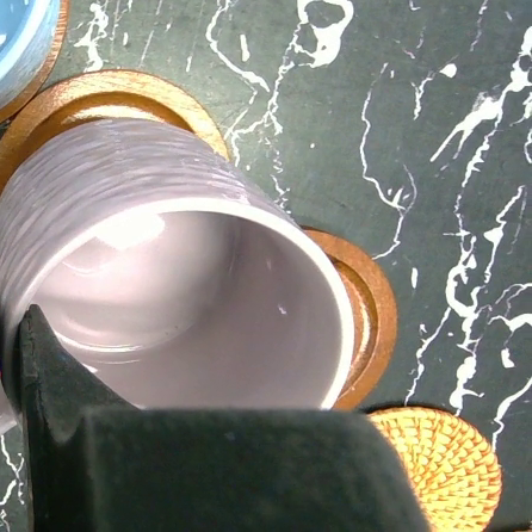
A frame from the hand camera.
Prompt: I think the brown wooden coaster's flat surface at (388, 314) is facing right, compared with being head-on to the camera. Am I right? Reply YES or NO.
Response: YES

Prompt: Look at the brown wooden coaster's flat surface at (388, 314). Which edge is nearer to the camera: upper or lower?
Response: Upper

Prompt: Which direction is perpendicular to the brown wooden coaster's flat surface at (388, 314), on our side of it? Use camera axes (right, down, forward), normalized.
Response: [0.43, 0.28, -0.86]

